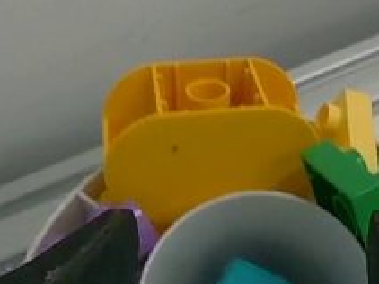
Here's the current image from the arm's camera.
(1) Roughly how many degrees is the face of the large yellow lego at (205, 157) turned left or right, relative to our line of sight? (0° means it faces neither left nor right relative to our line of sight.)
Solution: Right by 6°
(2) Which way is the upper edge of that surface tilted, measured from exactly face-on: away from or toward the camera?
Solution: Toward the camera
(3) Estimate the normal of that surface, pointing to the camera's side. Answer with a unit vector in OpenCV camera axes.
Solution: [0.08, 0.42, -0.91]
